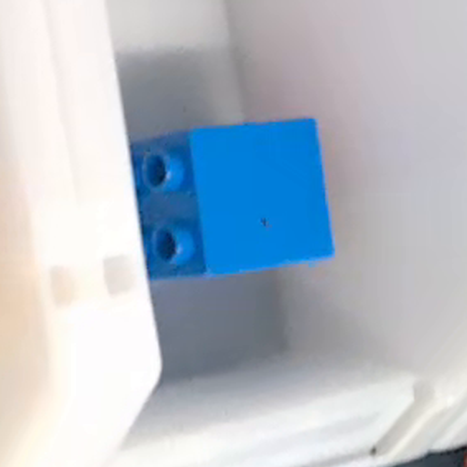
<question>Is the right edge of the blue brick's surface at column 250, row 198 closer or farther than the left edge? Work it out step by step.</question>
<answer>Normal (right, down, forward): (0.67, -0.08, -0.74)
Result: farther</answer>
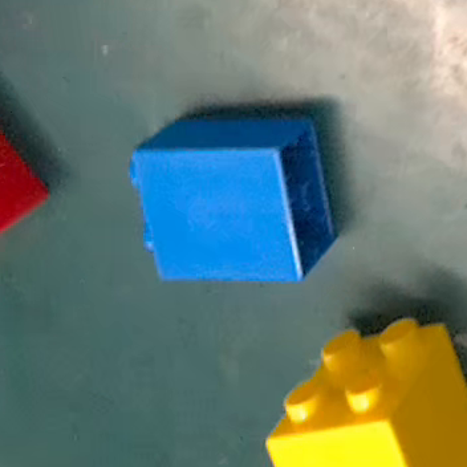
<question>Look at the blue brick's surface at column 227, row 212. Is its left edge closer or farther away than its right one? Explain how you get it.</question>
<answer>Normal (right, down, forward): (-0.51, 0.47, -0.72)
Result: farther away</answer>
